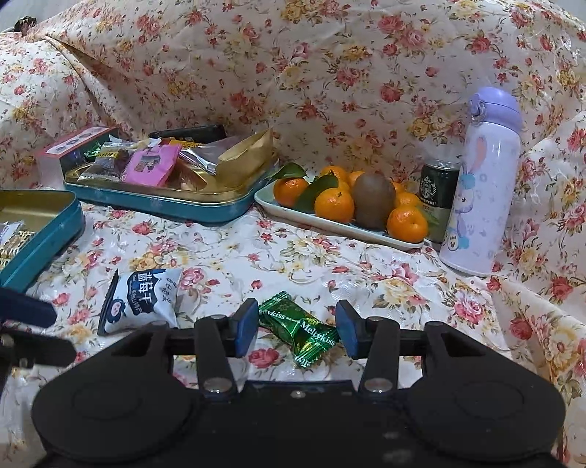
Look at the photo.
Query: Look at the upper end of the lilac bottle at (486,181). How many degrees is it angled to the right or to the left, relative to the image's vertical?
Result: 12° to the right
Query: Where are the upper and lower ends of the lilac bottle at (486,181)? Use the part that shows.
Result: (498,88) and (460,272)
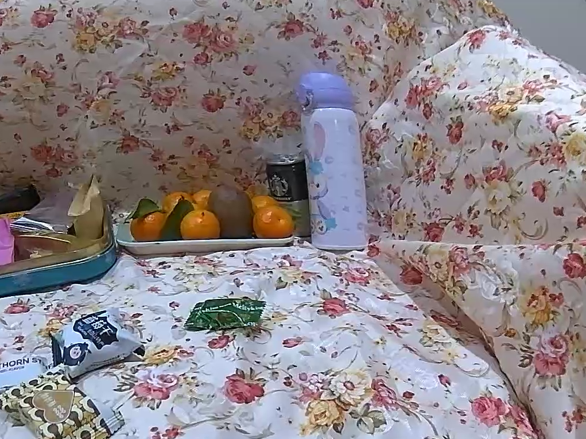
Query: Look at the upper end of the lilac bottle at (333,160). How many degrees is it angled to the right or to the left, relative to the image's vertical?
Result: 6° to the left
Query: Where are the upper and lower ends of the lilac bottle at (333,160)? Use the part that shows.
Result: (321,71) and (339,249)
